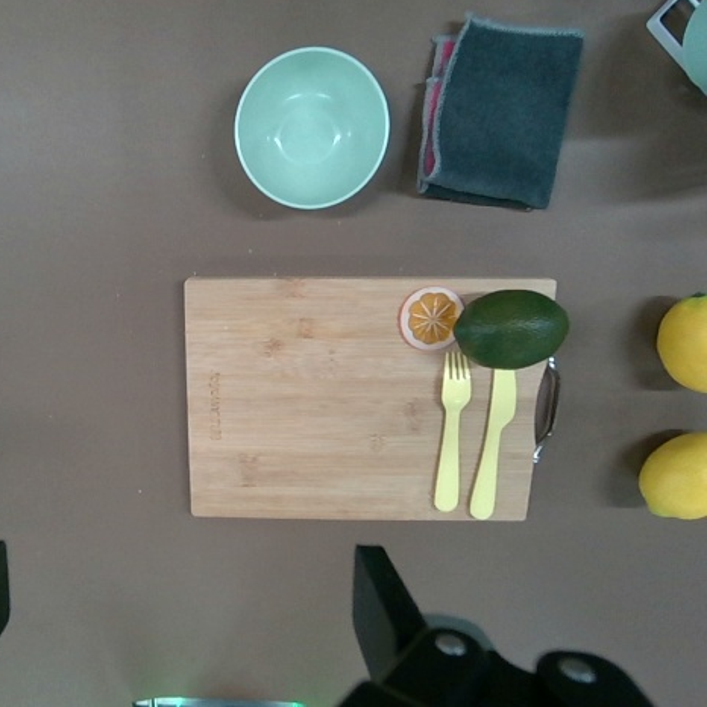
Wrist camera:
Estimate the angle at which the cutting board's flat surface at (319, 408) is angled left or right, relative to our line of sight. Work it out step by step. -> Normal (right, down, forward): [0.15, 0.26, -0.95]
Result: right by 6°
